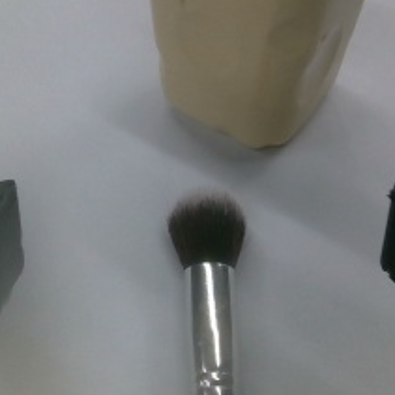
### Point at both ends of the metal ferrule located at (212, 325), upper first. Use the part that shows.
(208, 263) and (216, 394)

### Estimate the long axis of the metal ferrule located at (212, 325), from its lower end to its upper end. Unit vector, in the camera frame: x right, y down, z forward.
(-0.04, -0.87, 0.49)

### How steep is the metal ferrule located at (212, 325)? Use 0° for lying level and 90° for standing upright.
1°

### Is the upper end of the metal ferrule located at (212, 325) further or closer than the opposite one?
further

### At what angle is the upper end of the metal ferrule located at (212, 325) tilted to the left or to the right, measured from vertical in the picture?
left by 3°

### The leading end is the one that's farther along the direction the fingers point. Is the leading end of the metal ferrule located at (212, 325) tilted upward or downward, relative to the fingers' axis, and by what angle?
up by 39°

